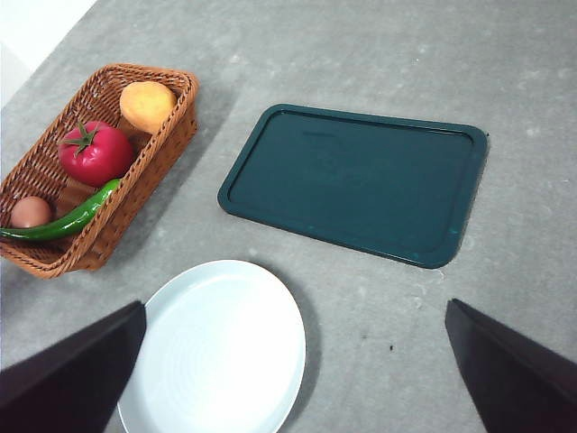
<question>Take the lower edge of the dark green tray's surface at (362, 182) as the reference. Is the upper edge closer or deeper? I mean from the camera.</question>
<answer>deeper</answer>
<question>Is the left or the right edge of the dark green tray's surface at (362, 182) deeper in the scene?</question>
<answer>left</answer>
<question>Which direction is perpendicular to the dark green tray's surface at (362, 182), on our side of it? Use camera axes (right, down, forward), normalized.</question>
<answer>x=-0.31, y=-0.49, z=-0.81</answer>
